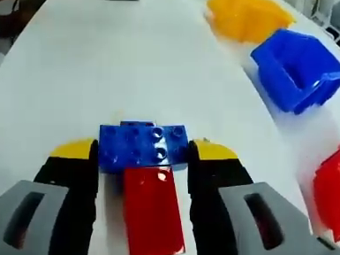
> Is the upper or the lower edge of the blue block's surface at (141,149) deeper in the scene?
upper
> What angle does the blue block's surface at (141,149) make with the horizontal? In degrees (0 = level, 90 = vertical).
3°
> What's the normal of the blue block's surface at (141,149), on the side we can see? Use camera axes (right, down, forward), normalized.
[0.21, -0.47, -0.86]
